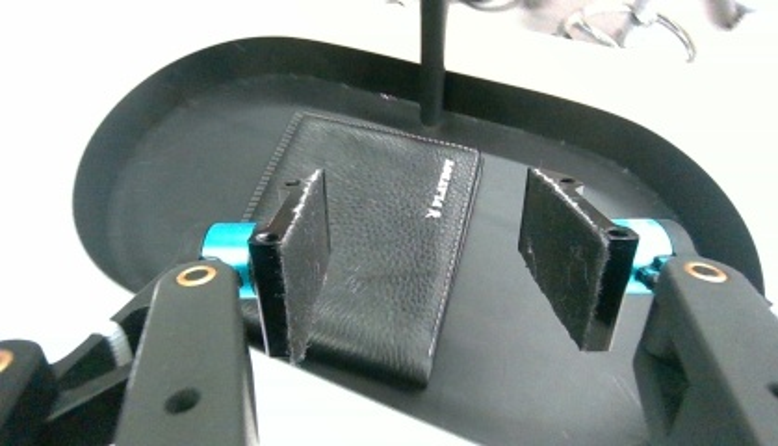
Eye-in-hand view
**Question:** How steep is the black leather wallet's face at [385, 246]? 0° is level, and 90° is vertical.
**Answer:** 2 degrees.

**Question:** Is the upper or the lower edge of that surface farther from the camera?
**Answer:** Upper.

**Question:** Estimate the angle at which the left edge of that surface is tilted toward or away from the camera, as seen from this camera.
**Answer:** 3 degrees away.

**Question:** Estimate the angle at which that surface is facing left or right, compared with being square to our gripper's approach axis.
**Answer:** 3 degrees left.

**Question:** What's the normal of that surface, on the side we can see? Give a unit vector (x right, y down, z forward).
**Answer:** [-0.04, -0.45, -0.89]

